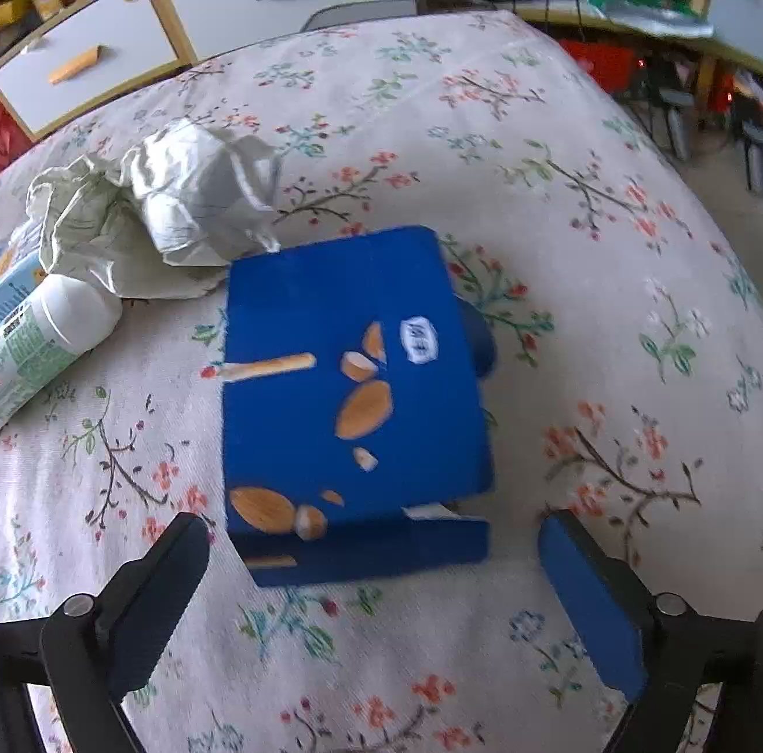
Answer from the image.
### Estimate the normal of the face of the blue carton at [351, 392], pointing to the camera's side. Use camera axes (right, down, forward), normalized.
(-0.12, -0.39, -0.91)

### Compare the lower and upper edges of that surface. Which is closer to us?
Lower.

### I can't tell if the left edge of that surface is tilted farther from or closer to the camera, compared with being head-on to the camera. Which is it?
Farther.

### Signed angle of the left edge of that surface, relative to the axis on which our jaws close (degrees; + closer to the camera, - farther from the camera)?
-8

